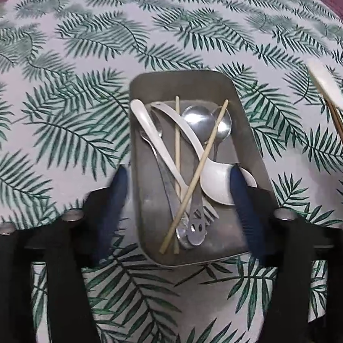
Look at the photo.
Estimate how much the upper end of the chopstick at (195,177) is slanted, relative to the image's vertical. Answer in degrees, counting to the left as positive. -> -23
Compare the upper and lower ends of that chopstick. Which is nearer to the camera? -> lower
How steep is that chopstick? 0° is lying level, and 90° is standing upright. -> 2°
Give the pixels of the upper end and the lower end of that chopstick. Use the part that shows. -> (227,99) and (161,253)
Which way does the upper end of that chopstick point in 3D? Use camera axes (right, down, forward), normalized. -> [0.40, -0.84, 0.37]
